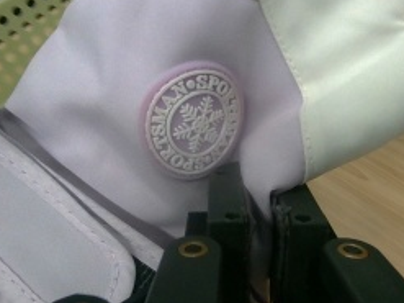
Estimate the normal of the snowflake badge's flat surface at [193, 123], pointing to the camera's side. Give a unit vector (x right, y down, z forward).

[0.15, 0.42, -0.90]

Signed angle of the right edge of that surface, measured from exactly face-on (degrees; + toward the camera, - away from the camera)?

-8

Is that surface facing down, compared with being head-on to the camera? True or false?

true

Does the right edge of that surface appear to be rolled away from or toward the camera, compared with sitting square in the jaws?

away from the camera

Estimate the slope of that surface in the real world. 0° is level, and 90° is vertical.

61°

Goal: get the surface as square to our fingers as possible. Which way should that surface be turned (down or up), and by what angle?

turn it 11° up

